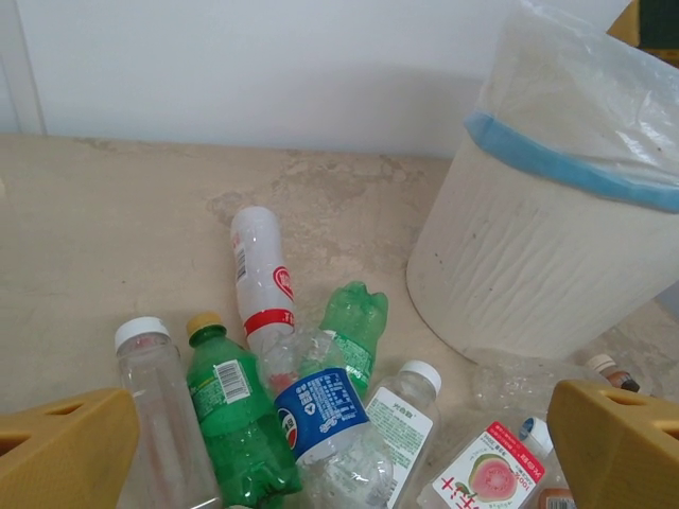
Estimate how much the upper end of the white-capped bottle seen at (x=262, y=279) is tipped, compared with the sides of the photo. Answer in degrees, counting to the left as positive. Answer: 7
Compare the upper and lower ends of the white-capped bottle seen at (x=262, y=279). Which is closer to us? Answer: Lower.
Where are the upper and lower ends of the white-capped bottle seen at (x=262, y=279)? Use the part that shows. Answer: (x=253, y=206) and (x=271, y=354)
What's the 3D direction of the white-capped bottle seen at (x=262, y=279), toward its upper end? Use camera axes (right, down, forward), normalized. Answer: [-0.20, -0.82, 0.54]
